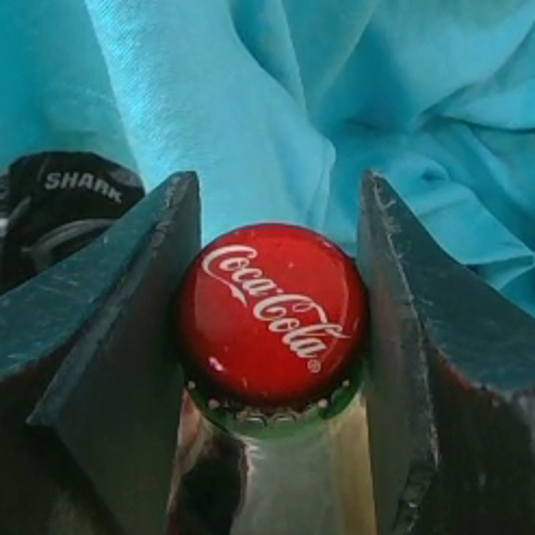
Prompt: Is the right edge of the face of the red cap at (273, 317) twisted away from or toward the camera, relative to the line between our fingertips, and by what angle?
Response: Away from the camera by 2 degrees.

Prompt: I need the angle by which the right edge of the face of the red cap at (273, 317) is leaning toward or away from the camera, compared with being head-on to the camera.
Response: 0 degrees.

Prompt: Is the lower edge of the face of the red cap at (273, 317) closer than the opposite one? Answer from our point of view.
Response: Yes.

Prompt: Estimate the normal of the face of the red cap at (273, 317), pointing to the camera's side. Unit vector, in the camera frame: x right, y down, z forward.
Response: [-0.01, -0.40, -0.92]

